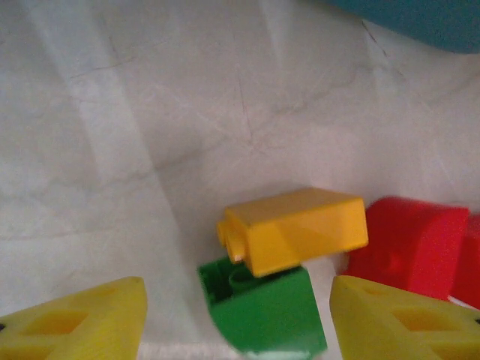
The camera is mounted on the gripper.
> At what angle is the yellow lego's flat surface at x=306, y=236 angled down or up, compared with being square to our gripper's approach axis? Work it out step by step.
Normal (right, down, forward): x=0.25, y=0.08, z=-0.97
Fingers: x=-0.02, y=-0.44, z=0.90
Result: 21° up.
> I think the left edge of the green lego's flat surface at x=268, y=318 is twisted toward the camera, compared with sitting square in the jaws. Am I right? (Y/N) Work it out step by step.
Normal (right, down, forward): x=0.23, y=0.09, z=-0.97
Line between the fingertips: x=1.00, y=-0.01, z=0.01
Result: Y
